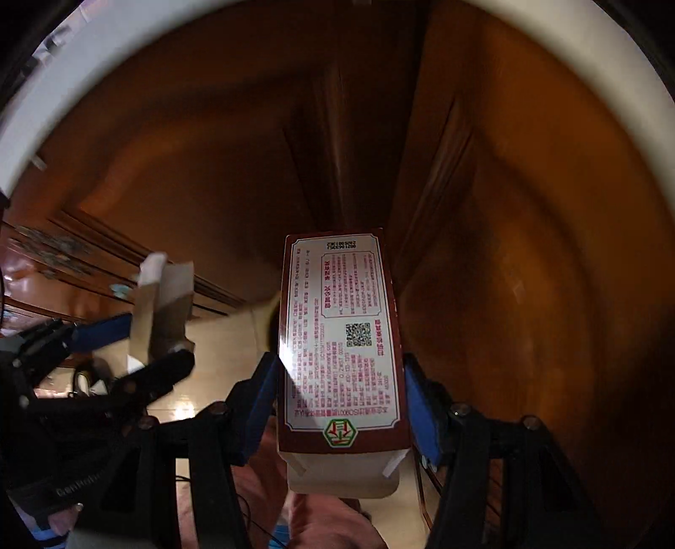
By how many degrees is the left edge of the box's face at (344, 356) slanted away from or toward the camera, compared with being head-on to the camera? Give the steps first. Normal (right, down, forward): x=-0.09, y=-0.50, z=-0.86
Result: 4° away.
